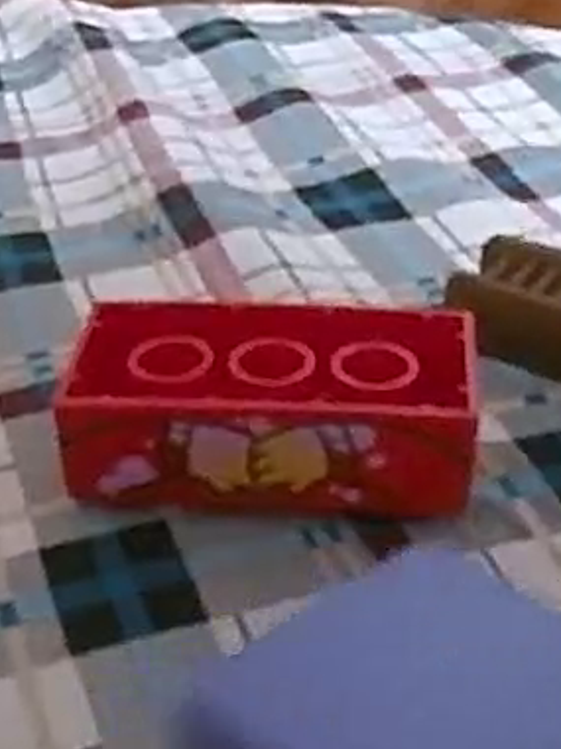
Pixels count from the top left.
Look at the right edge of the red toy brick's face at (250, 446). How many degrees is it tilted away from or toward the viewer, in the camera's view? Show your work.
Normal (right, down, forward): [-0.07, 0.56, -0.83]
Result: 6 degrees toward
